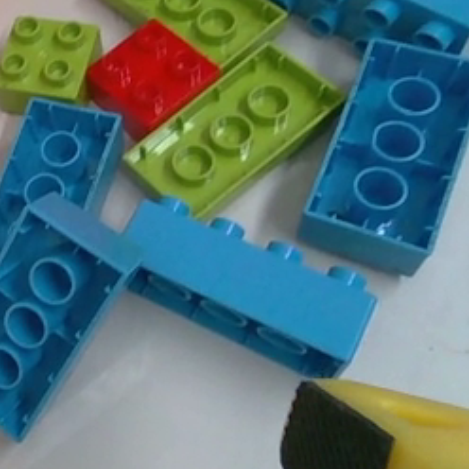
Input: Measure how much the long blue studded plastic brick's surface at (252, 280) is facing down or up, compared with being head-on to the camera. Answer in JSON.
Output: {"direction": "up", "degrees": 17}
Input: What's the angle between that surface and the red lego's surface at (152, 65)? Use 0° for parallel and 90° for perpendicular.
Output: 2 degrees.
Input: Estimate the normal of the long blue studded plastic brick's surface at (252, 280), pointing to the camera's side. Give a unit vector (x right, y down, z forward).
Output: x=0.02, y=-0.35, z=-0.94
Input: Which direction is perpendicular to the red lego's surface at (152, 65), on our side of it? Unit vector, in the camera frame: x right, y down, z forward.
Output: x=0.03, y=-0.37, z=-0.93
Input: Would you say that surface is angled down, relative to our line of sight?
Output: No.
